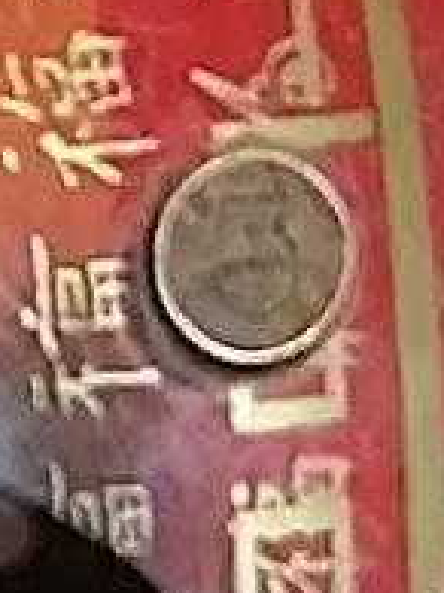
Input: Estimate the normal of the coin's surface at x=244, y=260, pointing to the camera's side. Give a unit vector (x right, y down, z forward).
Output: (0.28, -0.16, -0.95)
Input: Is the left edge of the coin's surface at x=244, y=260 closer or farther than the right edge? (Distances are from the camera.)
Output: Closer.
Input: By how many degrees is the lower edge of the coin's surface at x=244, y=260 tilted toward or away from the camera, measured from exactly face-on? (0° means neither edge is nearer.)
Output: 11° toward the camera.
